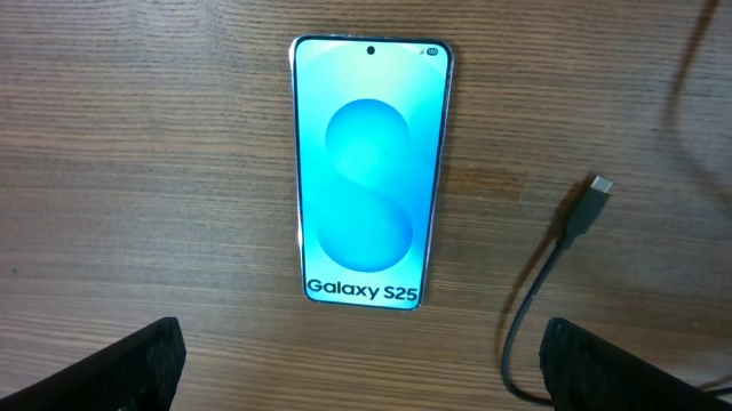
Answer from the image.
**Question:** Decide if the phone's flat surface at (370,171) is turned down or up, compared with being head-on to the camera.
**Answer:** Down

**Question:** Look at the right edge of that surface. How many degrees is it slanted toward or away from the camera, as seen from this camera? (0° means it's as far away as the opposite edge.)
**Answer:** Toward by 5°

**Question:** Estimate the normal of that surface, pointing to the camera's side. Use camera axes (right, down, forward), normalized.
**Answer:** [-0.09, 0.42, -0.90]

